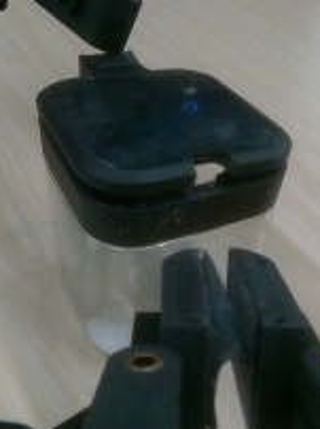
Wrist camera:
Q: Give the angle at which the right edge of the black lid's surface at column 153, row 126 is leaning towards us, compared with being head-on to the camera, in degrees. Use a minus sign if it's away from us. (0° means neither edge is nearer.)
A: -4
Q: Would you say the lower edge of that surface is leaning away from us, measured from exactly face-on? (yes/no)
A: No
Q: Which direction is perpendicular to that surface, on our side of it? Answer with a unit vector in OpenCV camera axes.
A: (0.04, -0.77, -0.64)
